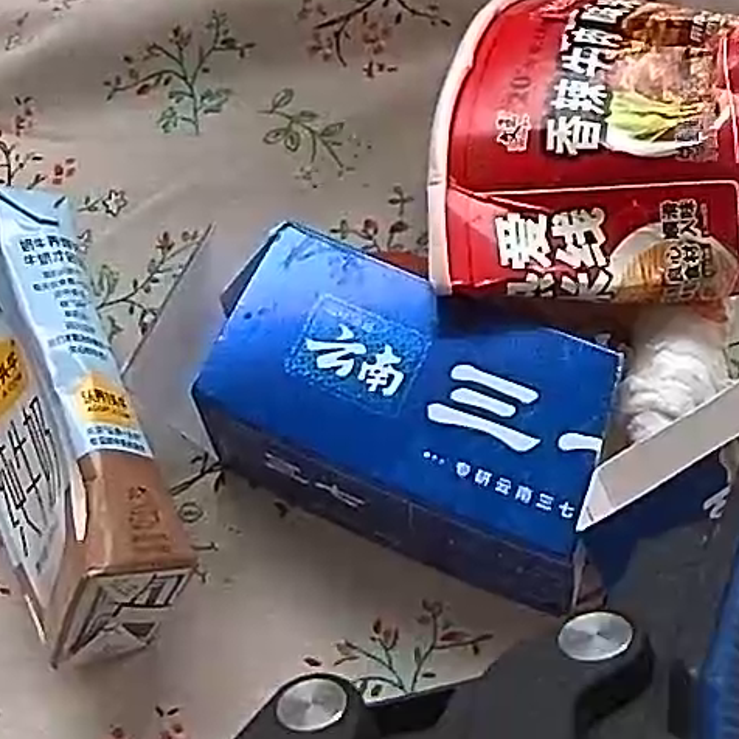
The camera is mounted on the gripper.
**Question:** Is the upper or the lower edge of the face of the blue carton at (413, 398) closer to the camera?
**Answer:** lower

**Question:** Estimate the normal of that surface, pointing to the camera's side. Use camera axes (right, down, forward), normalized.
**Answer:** x=-0.14, y=-0.39, z=-0.91

